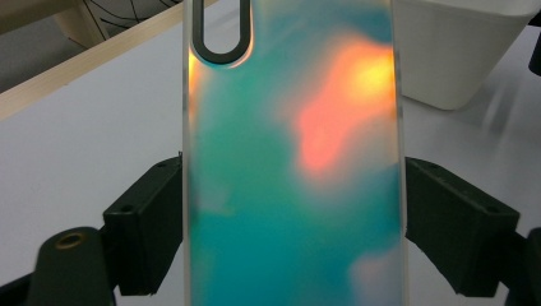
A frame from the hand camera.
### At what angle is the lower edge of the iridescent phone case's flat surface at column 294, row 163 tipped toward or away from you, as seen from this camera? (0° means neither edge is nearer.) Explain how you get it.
Normal (right, down, forward): x=0.06, y=0.04, z=-1.00
Result: 5° away.

